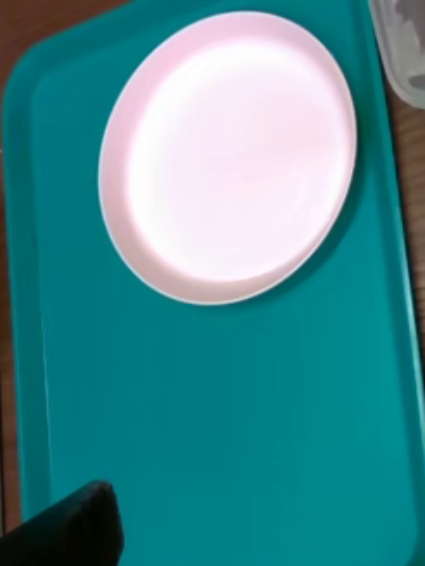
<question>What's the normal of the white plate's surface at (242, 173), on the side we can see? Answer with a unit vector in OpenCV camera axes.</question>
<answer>(-0.53, -0.08, -0.84)</answer>
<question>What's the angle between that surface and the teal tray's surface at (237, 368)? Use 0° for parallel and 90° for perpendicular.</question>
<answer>2°</answer>
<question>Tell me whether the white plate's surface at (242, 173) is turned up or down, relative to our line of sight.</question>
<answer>Up</answer>
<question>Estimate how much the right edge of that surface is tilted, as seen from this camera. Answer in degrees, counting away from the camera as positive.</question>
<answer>-30</answer>
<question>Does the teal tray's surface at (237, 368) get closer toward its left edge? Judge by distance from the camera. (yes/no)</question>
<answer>No</answer>
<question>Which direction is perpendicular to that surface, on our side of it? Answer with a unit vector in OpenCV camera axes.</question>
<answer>(-0.55, -0.08, -0.83)</answer>
